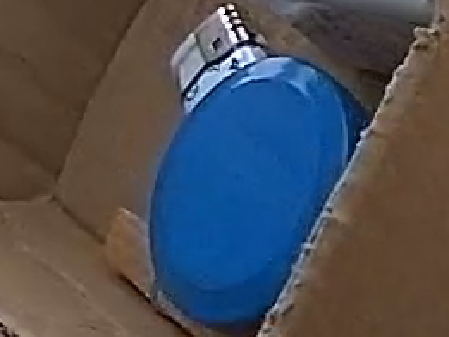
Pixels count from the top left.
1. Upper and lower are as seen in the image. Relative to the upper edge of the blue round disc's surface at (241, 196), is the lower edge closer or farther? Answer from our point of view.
closer
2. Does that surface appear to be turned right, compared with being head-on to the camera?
no
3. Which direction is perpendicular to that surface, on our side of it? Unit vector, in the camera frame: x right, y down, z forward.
(-0.66, -0.40, -0.64)
